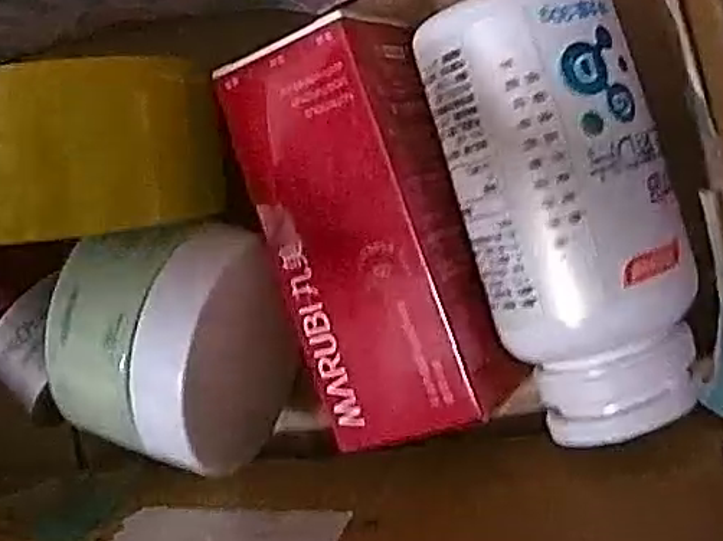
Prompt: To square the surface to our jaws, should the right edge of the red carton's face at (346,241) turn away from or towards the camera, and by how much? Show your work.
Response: Normal (right, down, forward): (-0.40, 0.14, -0.90)
Line between the fingertips: (1.00, 0.00, 0.01)
Result: turn it 24 deg away from the camera

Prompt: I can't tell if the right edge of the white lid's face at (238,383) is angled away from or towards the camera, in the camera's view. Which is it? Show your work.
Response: Normal (right, down, forward): (0.84, 0.24, -0.49)
Result: away

